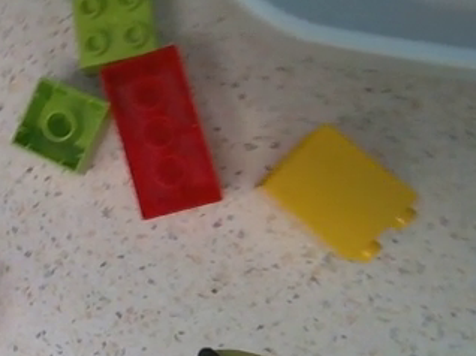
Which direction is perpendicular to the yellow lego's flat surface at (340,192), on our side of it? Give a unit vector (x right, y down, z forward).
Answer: x=0.07, y=-0.05, z=-1.00
